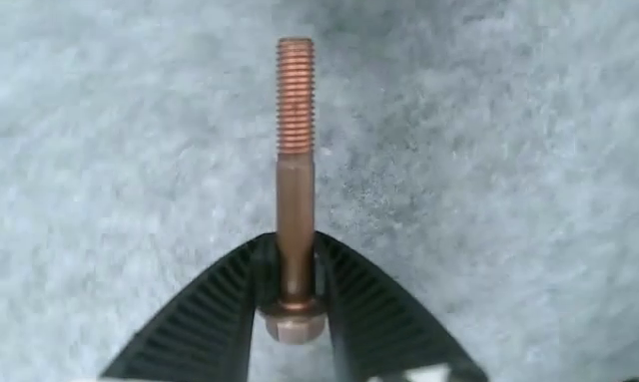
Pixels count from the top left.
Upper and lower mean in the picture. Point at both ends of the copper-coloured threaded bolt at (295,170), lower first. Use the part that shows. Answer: (295,303) and (296,38)
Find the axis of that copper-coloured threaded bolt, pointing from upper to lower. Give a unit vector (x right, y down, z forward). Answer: [-0.01, 1.00, 0.09]
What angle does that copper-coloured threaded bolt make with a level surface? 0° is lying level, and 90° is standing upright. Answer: 16°
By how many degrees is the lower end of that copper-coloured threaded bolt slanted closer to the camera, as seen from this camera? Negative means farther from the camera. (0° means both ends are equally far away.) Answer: -3
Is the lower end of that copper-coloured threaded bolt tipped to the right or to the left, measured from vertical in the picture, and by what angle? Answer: 0°
